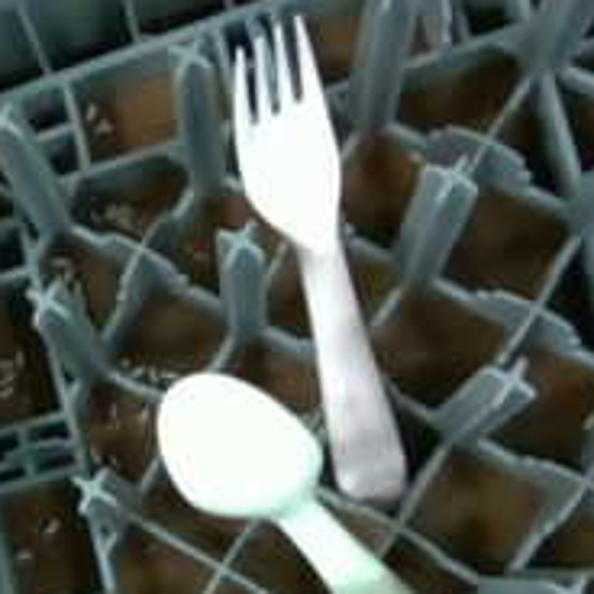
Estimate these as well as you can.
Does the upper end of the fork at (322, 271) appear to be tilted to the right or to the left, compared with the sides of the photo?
left
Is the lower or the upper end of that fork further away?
lower
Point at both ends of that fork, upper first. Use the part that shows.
(257, 27) and (383, 502)
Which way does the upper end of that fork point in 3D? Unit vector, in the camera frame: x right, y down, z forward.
[-0.27, -0.88, -0.38]
